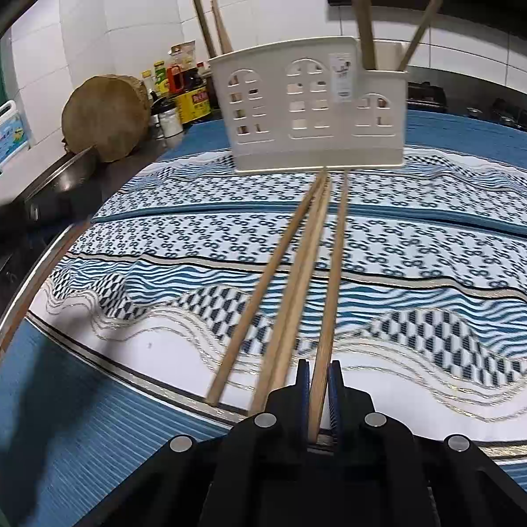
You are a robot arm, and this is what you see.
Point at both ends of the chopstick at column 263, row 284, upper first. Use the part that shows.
column 324, row 168 and column 209, row 404
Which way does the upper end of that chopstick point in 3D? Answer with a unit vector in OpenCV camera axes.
(0.37, -0.71, 0.60)
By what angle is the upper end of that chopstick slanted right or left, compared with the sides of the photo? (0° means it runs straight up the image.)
26 degrees right
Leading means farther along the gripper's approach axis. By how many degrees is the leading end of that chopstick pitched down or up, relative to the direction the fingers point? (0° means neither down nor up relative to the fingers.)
40 degrees up
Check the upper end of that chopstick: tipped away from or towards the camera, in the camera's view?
away
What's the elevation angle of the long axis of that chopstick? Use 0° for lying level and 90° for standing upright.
0 degrees
